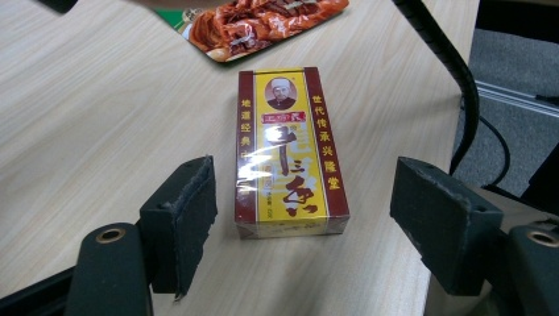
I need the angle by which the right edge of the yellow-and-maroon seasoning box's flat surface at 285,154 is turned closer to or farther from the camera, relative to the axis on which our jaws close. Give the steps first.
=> Normal (right, down, forward): [-0.01, -0.57, -0.82]
Line between the fingertips: [1.00, 0.00, 0.00]
Result: 1° closer
